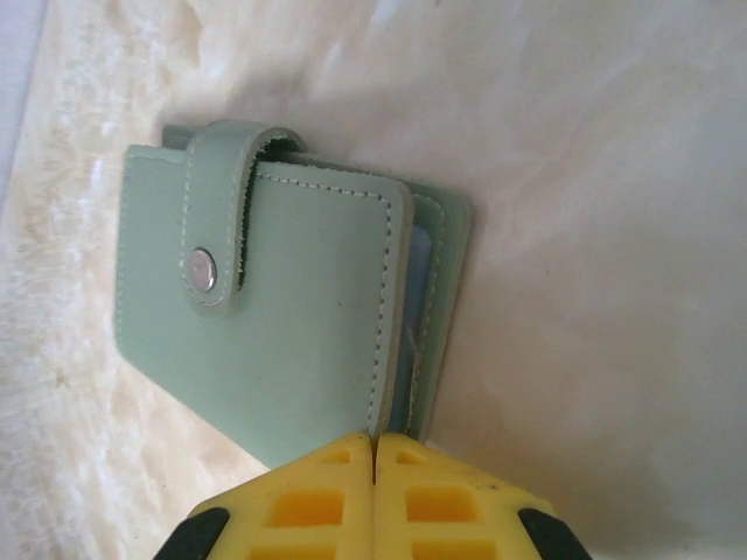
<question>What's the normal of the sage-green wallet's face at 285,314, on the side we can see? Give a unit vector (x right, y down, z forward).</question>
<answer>[-0.60, 0.15, -0.78]</answer>
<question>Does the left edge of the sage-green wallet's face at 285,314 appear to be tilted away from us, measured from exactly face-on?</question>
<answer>Yes</answer>
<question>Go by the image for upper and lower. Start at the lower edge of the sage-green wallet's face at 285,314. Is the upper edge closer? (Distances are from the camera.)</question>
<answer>Yes</answer>
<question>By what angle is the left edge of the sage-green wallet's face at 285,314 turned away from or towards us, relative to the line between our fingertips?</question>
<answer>Away by 37°</answer>
